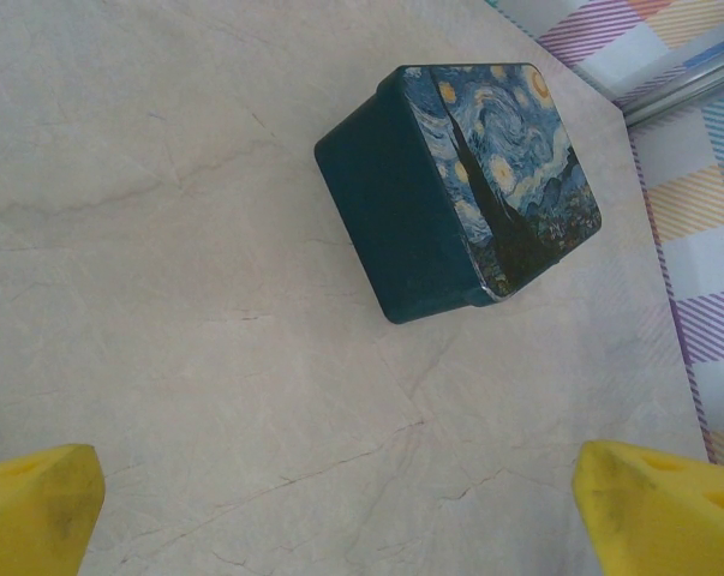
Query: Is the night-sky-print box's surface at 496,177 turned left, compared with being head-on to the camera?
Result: No.
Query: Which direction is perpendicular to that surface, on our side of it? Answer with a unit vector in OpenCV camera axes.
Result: [0.64, -0.25, -0.73]
